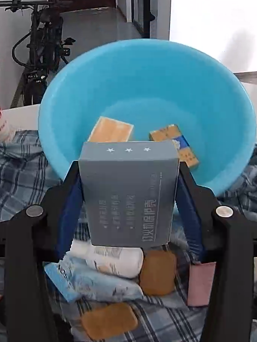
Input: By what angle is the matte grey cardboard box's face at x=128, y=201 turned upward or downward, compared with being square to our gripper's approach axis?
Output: up by 1°
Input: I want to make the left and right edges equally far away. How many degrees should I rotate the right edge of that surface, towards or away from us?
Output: turn it towards us by 2°
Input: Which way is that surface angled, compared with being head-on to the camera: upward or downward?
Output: down
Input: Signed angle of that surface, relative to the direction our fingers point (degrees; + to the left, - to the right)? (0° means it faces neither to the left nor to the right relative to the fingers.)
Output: -1
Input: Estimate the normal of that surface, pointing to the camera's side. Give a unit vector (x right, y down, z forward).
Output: [0.02, 0.50, -0.86]
